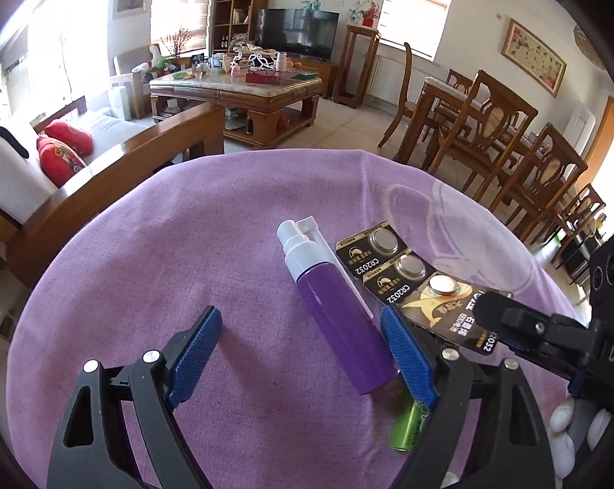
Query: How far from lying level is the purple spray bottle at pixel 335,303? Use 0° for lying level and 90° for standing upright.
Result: 4°.
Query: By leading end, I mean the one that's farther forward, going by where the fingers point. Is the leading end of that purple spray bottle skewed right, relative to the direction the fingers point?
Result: No.
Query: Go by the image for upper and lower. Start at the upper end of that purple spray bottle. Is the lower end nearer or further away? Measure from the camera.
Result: Nearer.
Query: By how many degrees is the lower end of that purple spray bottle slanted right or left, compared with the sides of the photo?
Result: 30° right.
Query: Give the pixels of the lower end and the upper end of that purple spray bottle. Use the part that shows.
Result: 382,385 and 287,219
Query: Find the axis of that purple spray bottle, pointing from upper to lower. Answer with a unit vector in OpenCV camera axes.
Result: x=0.43, y=0.73, z=-0.53
